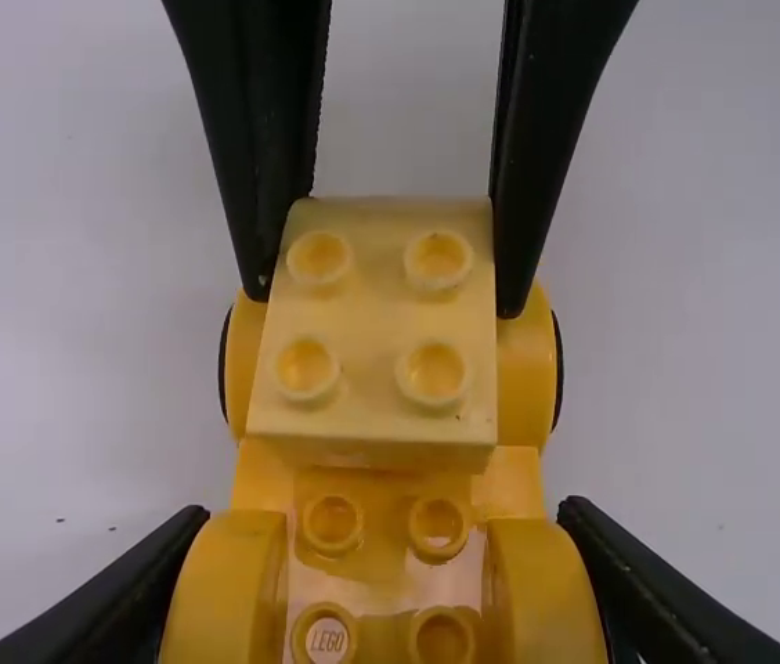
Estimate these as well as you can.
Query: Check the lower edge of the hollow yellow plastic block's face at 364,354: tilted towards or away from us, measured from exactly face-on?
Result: towards
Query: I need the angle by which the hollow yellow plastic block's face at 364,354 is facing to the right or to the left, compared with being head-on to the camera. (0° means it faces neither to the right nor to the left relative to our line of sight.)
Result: 4° left
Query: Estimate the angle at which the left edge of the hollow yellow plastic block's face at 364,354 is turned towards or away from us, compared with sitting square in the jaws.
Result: 2° away
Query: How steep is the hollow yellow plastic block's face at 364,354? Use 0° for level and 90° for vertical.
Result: 11°
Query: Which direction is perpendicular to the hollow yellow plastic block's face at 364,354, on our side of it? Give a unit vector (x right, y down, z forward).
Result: [-0.02, -0.35, -0.94]
